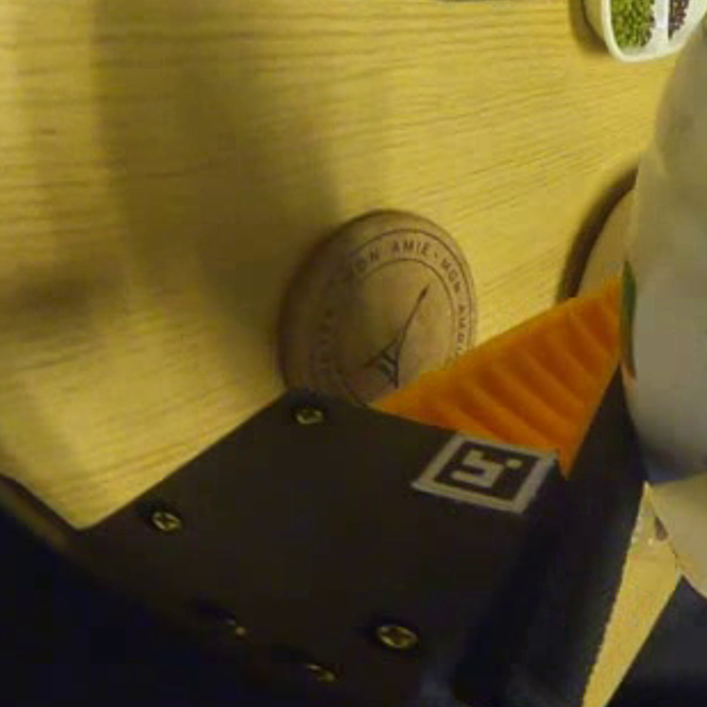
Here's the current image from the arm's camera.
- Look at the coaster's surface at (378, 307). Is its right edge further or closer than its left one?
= further
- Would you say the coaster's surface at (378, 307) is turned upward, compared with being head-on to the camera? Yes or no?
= no
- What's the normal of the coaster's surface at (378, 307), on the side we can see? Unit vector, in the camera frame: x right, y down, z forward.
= x=0.77, y=0.18, z=-0.61
